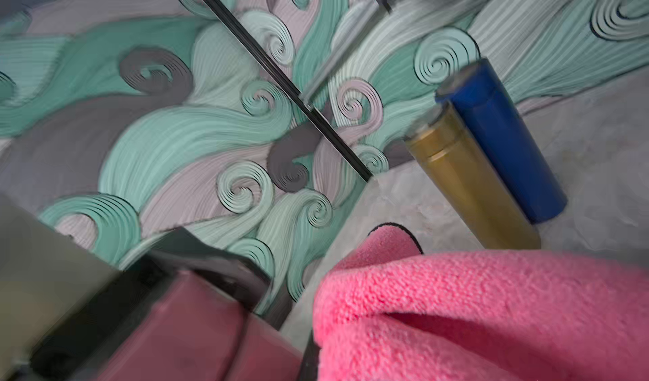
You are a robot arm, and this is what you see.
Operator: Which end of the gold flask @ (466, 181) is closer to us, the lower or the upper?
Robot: Upper
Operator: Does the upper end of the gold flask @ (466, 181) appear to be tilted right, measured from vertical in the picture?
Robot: No
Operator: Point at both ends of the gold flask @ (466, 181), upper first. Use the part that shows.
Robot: (419, 118) and (522, 256)
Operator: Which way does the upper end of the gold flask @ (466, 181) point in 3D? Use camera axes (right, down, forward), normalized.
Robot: [-0.71, -0.67, -0.23]
